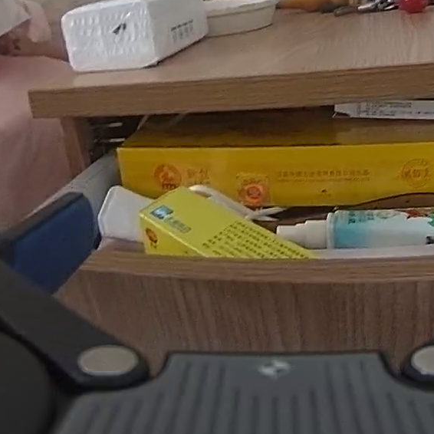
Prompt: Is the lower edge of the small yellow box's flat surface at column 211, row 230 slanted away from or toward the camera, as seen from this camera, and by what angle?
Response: 52 degrees toward

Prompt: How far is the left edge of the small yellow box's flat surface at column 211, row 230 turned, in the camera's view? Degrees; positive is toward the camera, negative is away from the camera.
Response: -8

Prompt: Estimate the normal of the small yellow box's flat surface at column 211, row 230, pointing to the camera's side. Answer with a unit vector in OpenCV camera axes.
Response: [-0.08, -0.80, -0.60]

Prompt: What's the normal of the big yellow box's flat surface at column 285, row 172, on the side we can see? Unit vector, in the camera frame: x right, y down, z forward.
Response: [-0.23, 0.36, -0.90]

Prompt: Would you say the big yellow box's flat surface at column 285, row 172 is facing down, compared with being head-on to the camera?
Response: yep

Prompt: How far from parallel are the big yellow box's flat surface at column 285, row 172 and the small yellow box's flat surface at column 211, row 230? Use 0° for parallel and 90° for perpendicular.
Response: 74 degrees

